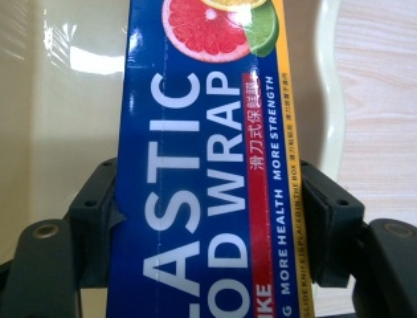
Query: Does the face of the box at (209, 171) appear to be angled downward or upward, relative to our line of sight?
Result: up
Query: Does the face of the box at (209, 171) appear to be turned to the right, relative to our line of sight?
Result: yes
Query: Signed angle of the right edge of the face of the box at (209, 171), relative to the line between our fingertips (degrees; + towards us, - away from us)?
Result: -1
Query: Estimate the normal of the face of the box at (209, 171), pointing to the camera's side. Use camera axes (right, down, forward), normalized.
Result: (0.14, -0.26, -0.96)
